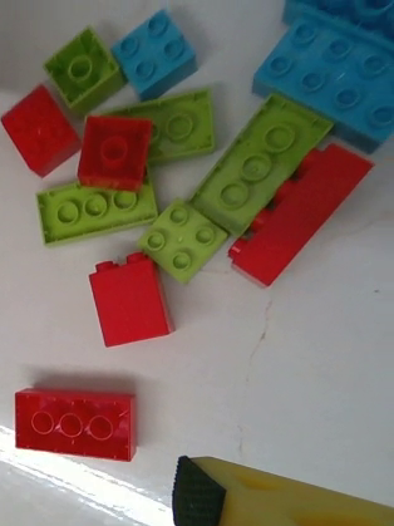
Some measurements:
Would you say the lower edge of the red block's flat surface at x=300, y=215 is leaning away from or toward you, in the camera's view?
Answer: toward me
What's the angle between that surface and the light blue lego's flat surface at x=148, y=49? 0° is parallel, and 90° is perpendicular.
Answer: 1°
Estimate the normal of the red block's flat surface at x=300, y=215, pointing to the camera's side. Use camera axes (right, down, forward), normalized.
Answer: [-0.04, -0.09, -1.00]
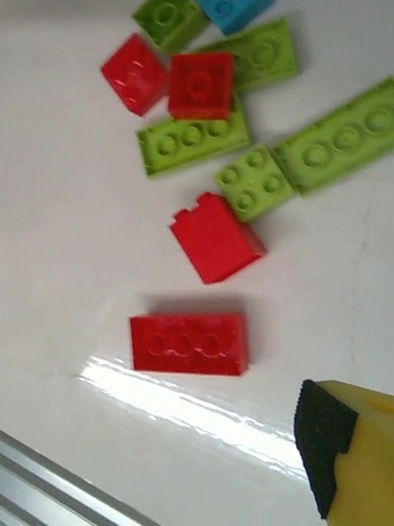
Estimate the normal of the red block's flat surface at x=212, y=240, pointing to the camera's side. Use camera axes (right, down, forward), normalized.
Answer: [-0.34, 0.03, -0.94]
